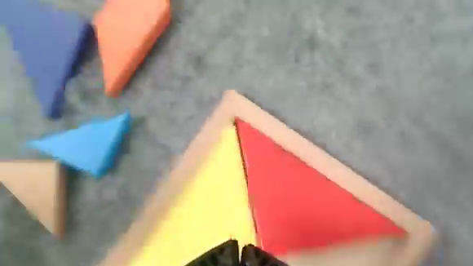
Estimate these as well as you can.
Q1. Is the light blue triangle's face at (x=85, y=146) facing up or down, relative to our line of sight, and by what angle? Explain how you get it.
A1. Normal (right, down, forward): x=0.00, y=-0.25, z=-0.97
Result: 13° up.

